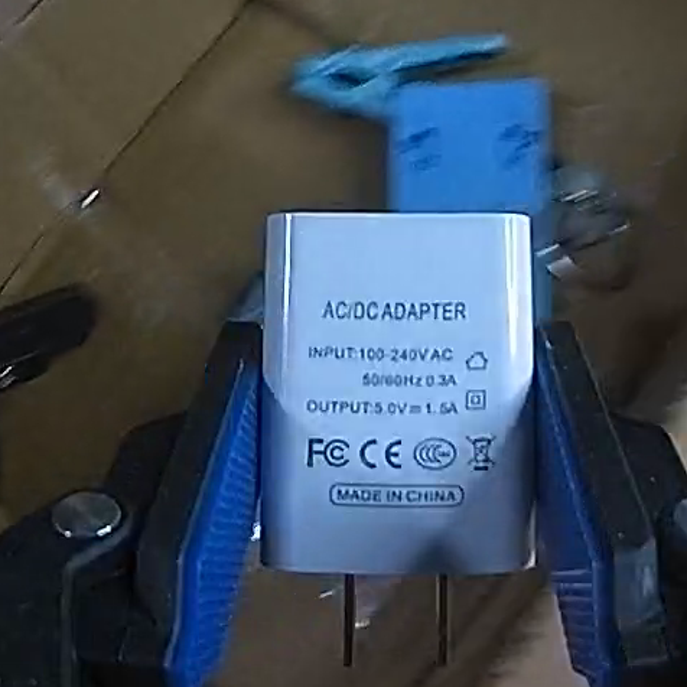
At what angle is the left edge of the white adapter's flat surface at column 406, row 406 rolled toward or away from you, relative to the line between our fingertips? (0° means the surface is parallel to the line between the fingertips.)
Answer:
0°.
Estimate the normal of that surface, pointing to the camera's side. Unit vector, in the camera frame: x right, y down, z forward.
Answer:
x=-0.05, y=0.01, z=-1.00
